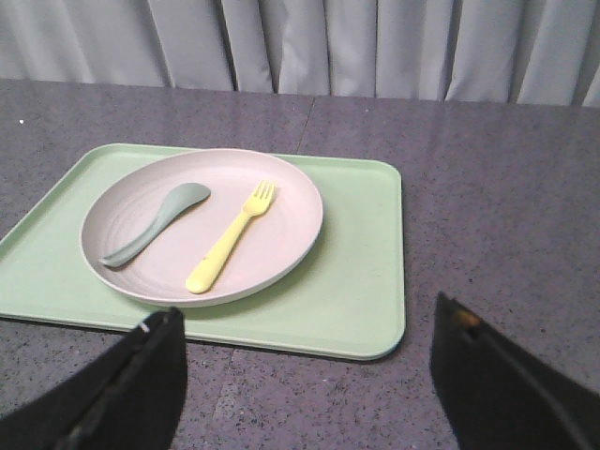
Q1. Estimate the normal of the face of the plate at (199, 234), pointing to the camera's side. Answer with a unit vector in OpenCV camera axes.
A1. (-0.01, -0.74, -0.68)

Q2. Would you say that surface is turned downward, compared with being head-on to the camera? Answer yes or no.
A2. No

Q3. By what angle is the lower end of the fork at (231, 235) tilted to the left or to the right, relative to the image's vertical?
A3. Left by 36°

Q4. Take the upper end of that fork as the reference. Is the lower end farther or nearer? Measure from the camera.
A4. Nearer

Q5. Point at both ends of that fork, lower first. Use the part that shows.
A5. (190, 292) and (271, 182)

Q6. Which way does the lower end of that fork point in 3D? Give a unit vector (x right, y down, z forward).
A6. (-0.34, 0.60, -0.73)

